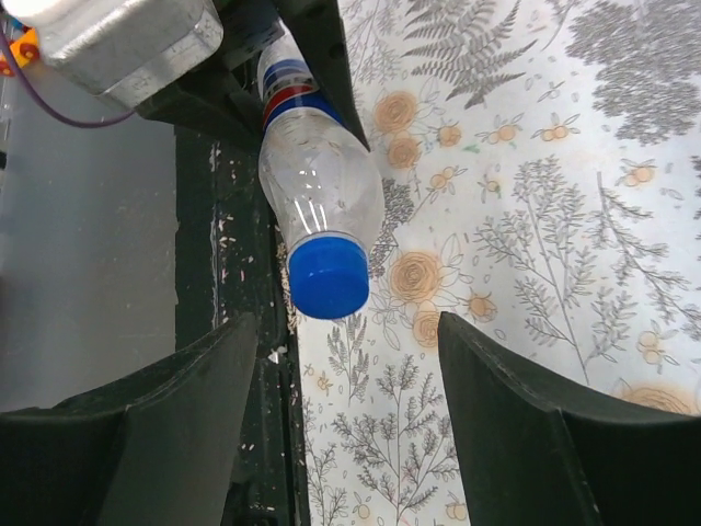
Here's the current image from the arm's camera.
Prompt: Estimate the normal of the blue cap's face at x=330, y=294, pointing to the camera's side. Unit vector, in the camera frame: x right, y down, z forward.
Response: x=0.08, y=0.58, z=-0.81

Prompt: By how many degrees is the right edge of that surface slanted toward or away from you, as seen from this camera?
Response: Away from me by 3 deg.

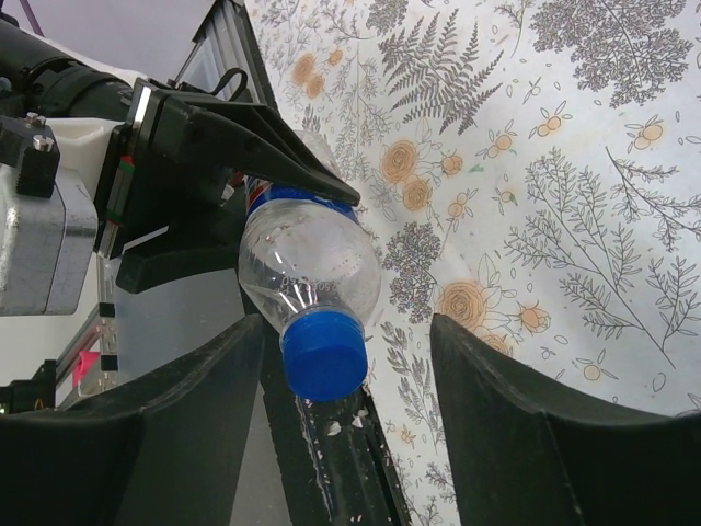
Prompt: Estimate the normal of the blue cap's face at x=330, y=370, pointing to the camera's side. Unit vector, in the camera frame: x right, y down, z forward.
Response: x=0.09, y=0.46, z=-0.88

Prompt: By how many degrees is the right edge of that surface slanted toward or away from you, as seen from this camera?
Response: Away from me by 4 deg.

